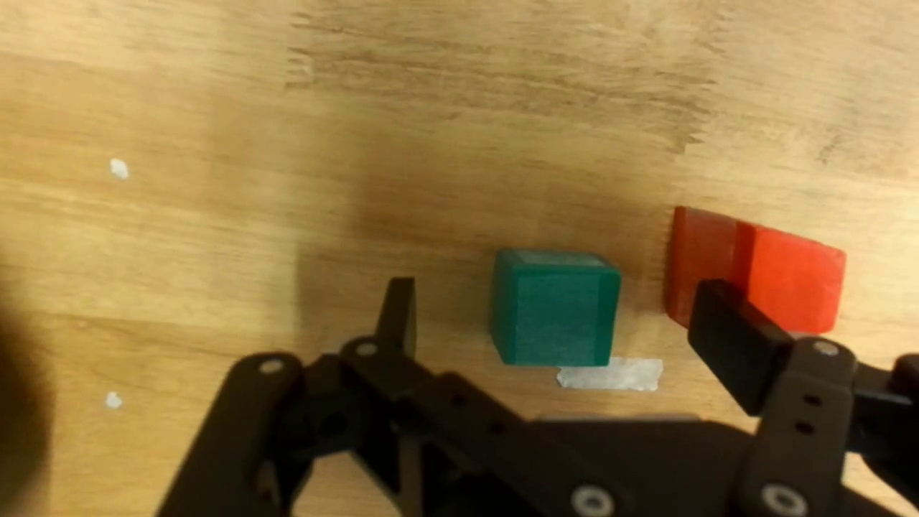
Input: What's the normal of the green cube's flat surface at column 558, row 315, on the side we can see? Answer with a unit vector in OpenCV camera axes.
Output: (0.08, 0.24, -0.97)
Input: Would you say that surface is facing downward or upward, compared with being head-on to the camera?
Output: downward
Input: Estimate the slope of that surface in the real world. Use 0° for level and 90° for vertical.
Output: 2 degrees
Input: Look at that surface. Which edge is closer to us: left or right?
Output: the left edge
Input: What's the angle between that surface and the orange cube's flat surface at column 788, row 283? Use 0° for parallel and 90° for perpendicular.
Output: 2 degrees
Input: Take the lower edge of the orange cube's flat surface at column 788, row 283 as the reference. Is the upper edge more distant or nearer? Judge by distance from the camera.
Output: nearer
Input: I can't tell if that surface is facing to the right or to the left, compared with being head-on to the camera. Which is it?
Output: to the right
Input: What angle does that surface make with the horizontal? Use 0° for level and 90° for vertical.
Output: 0 degrees
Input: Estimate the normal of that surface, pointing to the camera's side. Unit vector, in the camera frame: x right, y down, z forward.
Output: (0.11, 0.21, -0.97)
